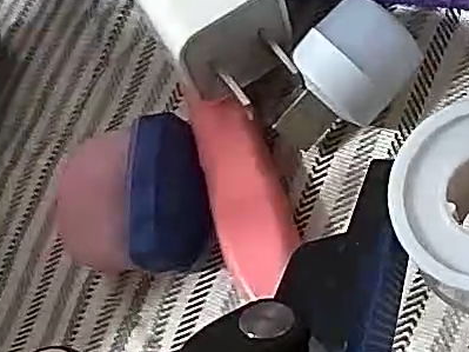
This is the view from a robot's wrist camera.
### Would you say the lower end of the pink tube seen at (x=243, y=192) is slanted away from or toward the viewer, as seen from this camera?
toward the viewer

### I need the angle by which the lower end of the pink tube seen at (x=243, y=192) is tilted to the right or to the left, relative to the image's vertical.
to the right by 16°

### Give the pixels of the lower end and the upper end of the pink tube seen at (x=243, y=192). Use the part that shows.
(x=276, y=295) and (x=215, y=88)

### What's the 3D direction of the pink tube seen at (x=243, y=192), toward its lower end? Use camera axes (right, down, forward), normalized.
[0.24, 0.90, -0.37]

